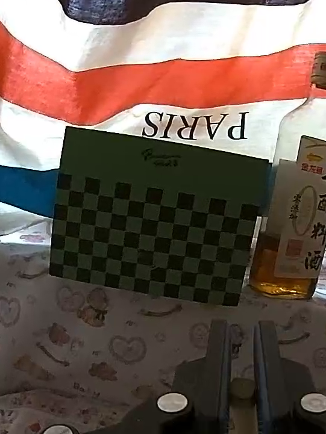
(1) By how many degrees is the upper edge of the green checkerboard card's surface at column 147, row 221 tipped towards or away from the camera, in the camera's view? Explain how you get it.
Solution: Normal (right, down, forward): x=-0.08, y=0.18, z=-0.98
Result: towards the camera by 11°
